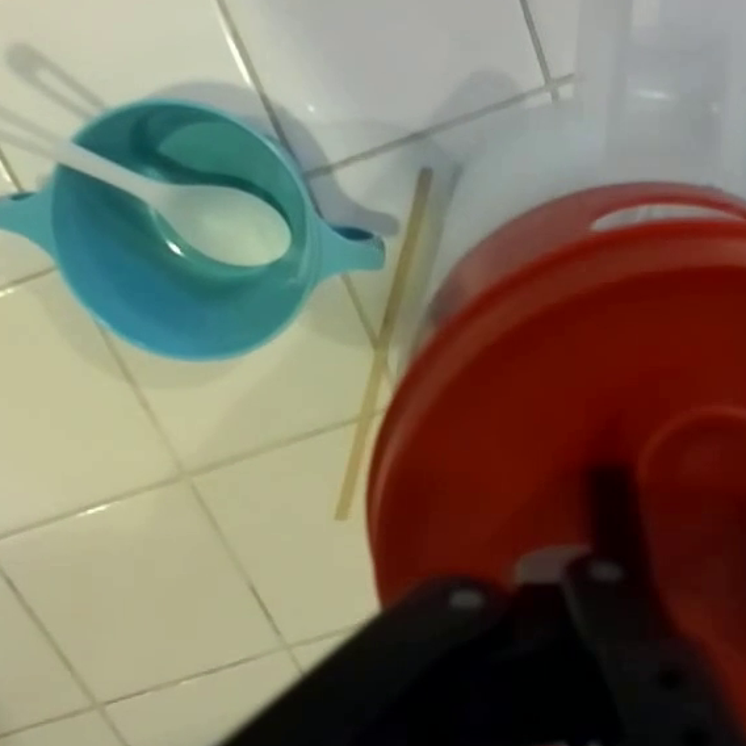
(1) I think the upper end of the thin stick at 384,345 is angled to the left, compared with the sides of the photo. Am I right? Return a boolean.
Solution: false
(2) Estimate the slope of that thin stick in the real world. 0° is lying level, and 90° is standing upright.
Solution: 0 degrees
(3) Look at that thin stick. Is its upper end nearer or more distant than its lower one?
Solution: nearer
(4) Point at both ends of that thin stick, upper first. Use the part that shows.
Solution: 429,168 and 339,520
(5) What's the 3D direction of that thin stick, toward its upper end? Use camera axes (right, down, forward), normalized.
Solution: x=0.22, y=-0.88, z=-0.41
